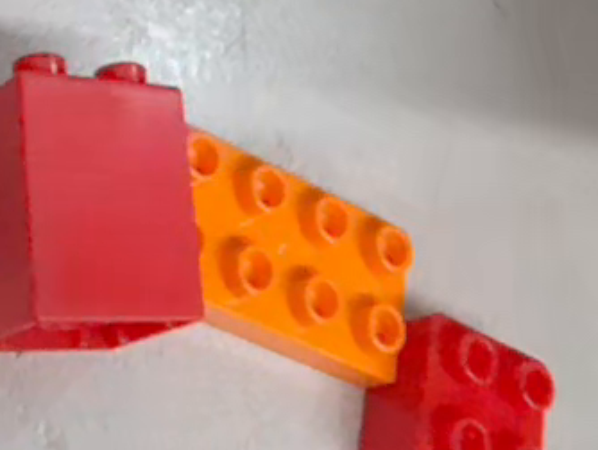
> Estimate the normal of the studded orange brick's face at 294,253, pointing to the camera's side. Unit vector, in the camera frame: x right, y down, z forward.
(0.62, -0.25, -0.75)
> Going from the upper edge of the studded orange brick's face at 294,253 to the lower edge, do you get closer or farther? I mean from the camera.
Closer
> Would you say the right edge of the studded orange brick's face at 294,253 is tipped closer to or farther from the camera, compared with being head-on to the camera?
Farther
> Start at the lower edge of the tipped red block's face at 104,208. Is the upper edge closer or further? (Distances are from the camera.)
Further
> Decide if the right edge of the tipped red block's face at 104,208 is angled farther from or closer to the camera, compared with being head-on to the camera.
Farther
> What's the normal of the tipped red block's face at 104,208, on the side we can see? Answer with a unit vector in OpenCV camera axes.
(0.61, -0.24, -0.76)
